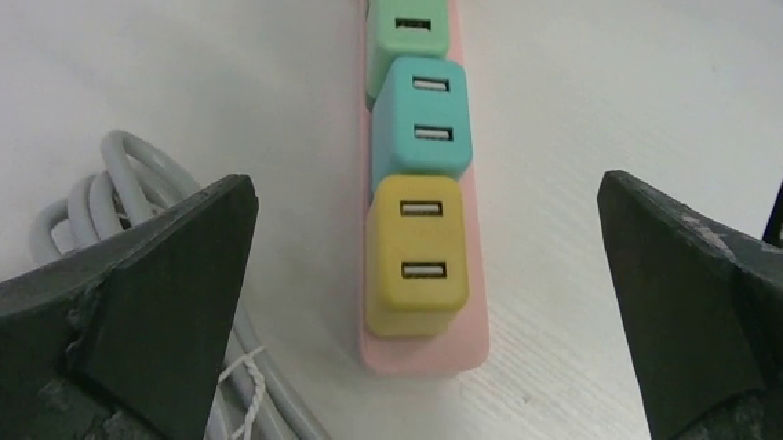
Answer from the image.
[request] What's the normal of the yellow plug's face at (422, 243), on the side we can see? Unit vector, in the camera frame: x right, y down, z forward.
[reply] x=0.11, y=-0.30, z=-0.95
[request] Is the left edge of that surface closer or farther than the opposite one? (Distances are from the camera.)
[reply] Closer.
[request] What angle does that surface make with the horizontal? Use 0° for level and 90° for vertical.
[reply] 3 deg.
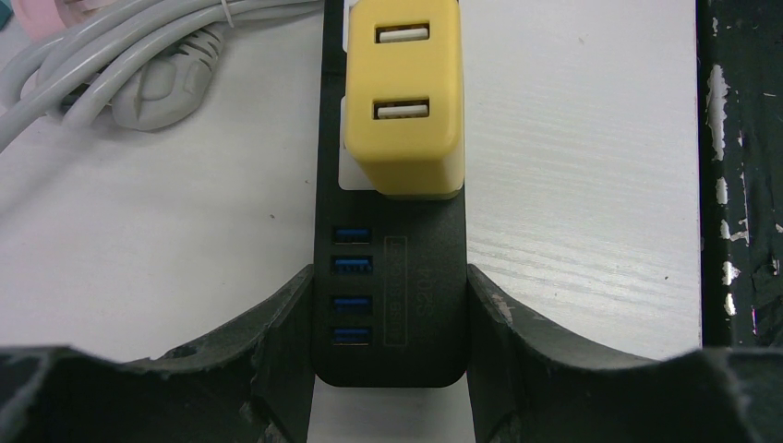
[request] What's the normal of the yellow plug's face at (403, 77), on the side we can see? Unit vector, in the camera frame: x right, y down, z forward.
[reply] x=-0.12, y=-0.16, z=-0.98
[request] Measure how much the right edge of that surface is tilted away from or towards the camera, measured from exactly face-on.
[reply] 6 deg towards the camera.
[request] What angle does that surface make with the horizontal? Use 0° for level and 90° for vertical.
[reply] 8 deg.
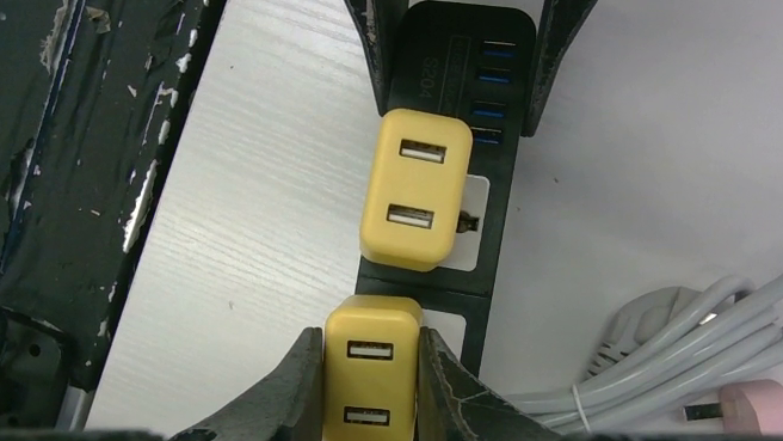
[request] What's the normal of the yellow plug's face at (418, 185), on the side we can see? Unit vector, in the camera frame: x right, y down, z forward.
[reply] x=0.00, y=-0.11, z=-0.99
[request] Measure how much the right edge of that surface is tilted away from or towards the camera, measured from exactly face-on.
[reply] 3 deg away from the camera.
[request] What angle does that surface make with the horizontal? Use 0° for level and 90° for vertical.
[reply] 7 deg.
